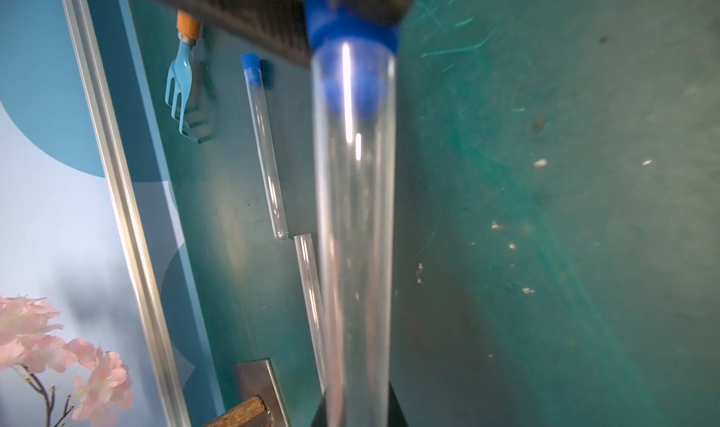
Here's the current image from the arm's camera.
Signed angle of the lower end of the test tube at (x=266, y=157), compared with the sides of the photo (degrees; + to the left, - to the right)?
-10
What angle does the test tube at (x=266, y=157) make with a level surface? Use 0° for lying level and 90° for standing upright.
0°.
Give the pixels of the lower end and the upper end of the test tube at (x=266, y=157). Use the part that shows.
(x=281, y=241) and (x=248, y=53)
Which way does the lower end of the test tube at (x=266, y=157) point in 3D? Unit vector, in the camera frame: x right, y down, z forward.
x=0.15, y=0.99, z=-0.01
